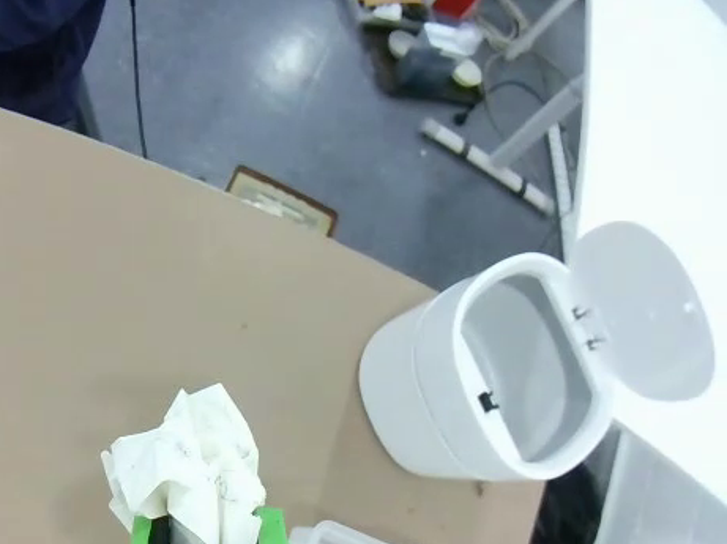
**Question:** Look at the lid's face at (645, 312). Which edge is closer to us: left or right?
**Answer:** right

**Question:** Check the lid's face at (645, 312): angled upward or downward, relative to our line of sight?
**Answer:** down

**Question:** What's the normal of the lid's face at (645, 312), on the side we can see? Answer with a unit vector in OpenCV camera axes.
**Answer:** x=-0.87, y=0.38, z=-0.31

